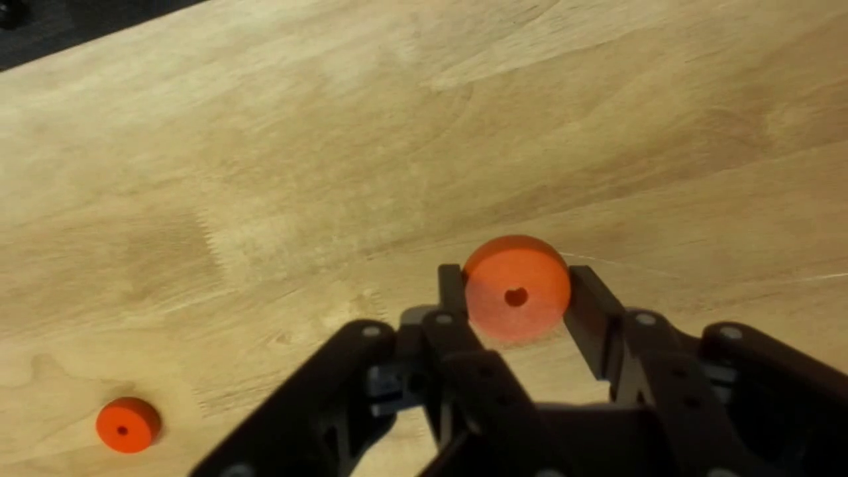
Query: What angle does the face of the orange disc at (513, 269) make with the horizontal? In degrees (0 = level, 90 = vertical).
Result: 2°
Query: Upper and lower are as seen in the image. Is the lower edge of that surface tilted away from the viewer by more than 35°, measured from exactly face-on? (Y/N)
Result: N
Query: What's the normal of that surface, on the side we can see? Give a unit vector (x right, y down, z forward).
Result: x=-0.03, y=0.31, z=-0.95
